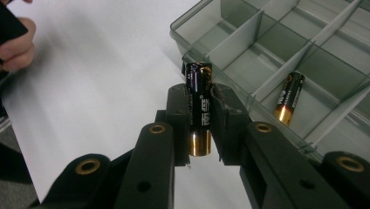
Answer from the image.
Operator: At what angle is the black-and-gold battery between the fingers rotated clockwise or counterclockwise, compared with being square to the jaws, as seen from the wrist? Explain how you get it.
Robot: Ends: upper <198, 62>; lower <201, 155>
Axis, lower to upper (right, down, forward): [-0.04, -0.99, -0.14]
Fingers: [-0.01, -0.31, 0.95]
Result: Counterclockwise by 3 degrees.
